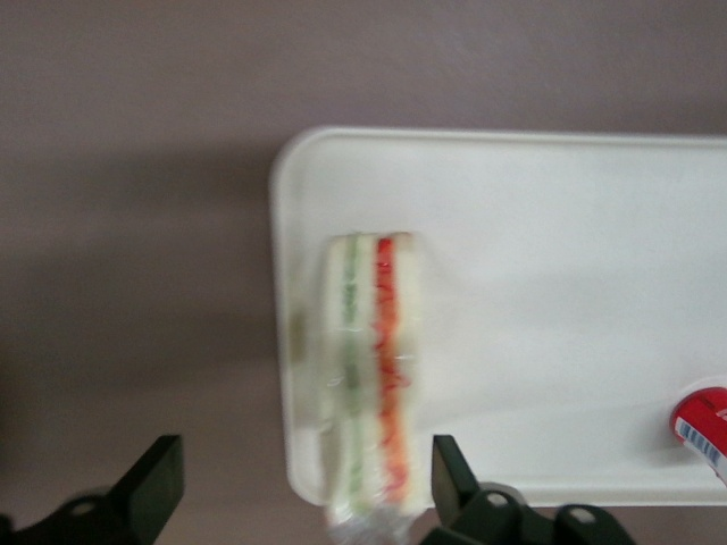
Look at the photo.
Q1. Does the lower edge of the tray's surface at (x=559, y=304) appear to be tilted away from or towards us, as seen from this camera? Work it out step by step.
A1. Normal (right, down, forward): x=0.01, y=0.33, z=-0.94
Result: Away from us.

